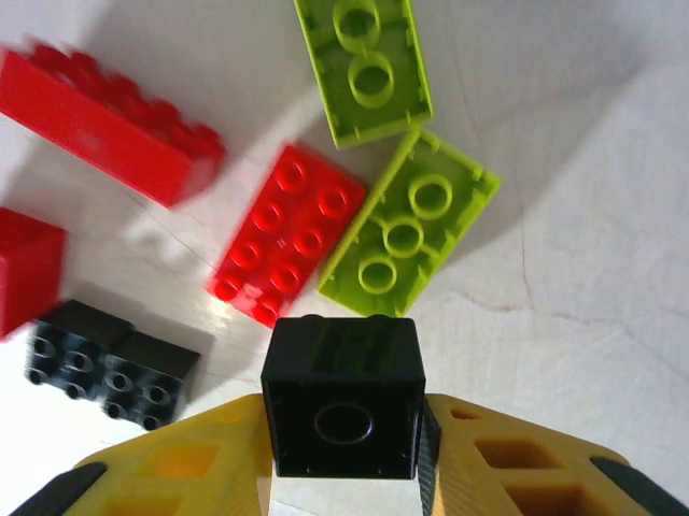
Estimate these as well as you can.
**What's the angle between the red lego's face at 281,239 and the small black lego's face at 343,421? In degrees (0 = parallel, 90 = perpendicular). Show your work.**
Normal (right, down, forward): (-0.12, 0.28, -0.95)
Other normal: (-0.02, 0.38, -0.93)
Result: 8°

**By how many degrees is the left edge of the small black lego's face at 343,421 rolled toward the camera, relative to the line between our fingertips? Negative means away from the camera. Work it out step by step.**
Normal (right, down, forward): (-0.02, 0.38, -0.93)
Line between the fingertips: (1.00, -0.01, 0.00)
Result: -1

